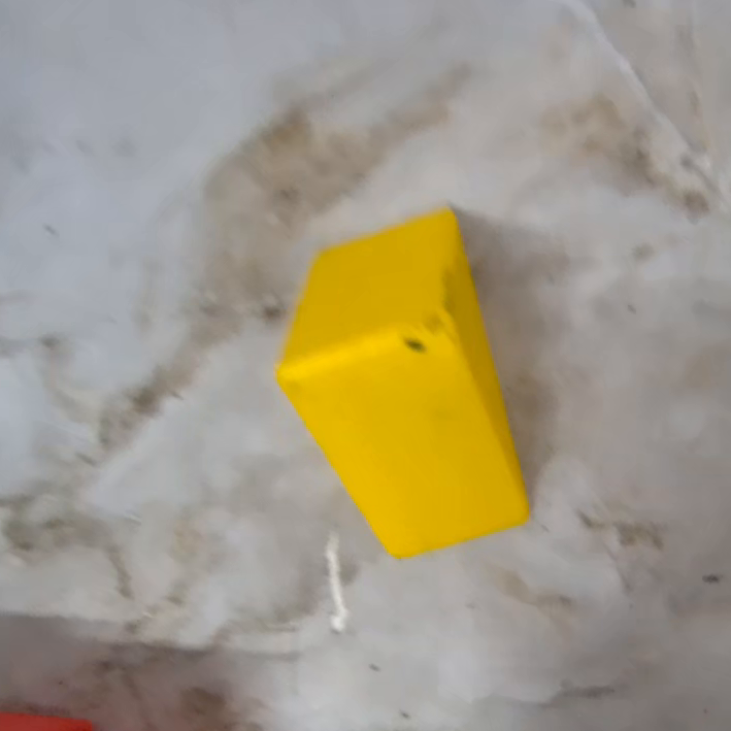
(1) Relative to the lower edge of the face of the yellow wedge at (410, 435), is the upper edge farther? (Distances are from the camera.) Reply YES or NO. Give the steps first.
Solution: Normal (right, down, forward): (-0.13, 0.51, -0.85)
Result: NO
